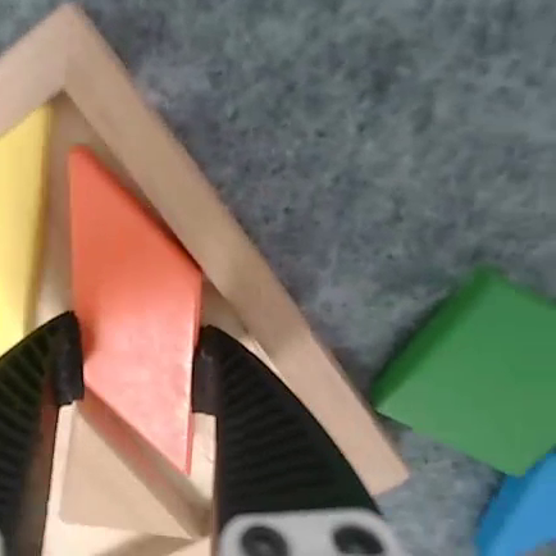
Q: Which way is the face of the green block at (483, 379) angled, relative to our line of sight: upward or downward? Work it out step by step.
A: Normal (right, down, forward): (0.10, 0.45, -0.89)
Result: downward
